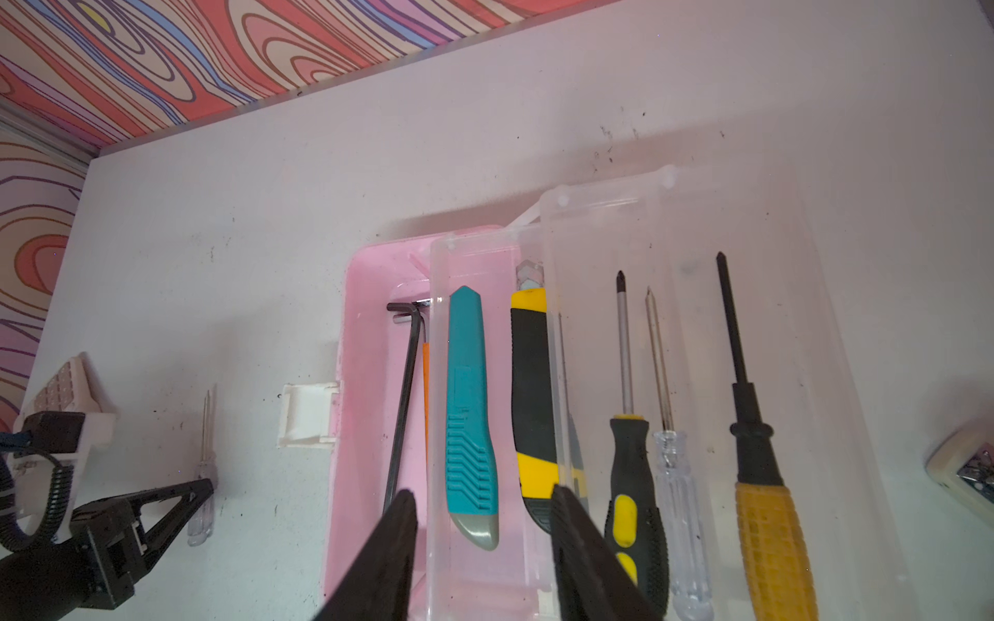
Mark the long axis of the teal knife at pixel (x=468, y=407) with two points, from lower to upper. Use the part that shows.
(x=473, y=552) and (x=463, y=286)
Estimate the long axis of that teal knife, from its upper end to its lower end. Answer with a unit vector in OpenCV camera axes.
[0.07, 0.95, -0.32]
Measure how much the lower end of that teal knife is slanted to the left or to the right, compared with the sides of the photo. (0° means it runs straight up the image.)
right by 2 degrees
